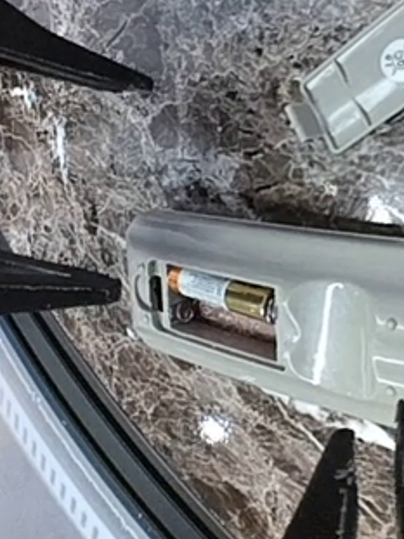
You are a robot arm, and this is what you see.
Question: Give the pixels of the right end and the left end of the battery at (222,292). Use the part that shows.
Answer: (278,307) and (166,276)

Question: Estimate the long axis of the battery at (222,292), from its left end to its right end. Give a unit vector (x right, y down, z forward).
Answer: [0.65, 0.16, -0.75]

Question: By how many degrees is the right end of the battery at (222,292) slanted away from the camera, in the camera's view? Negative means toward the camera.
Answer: -46

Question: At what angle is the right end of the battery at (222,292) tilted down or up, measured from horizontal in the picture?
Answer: Down by 16 degrees

